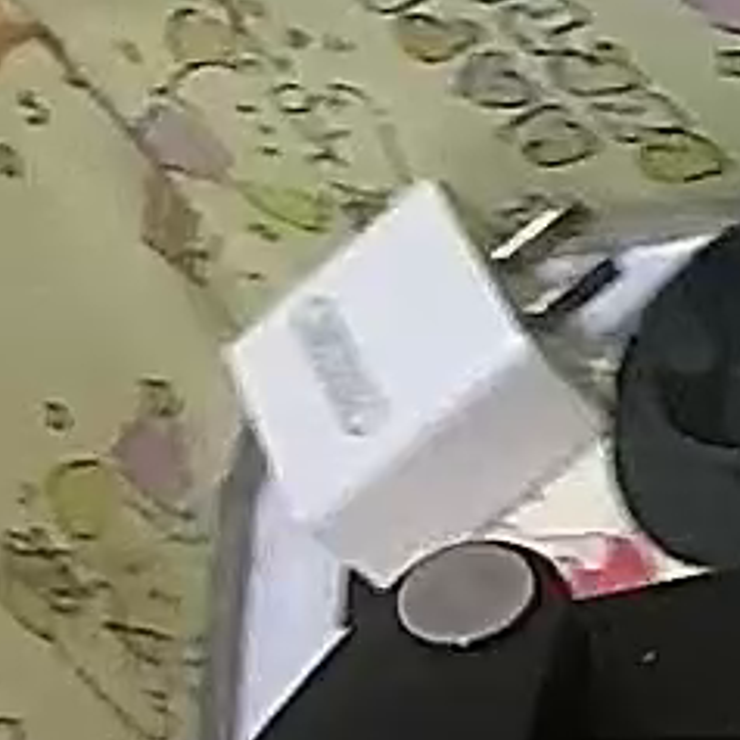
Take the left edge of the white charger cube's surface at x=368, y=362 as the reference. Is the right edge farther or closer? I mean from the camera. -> Closer.
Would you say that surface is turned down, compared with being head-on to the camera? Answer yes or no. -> No.
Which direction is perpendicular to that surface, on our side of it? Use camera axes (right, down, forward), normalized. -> x=-0.57, y=-0.44, z=-0.69
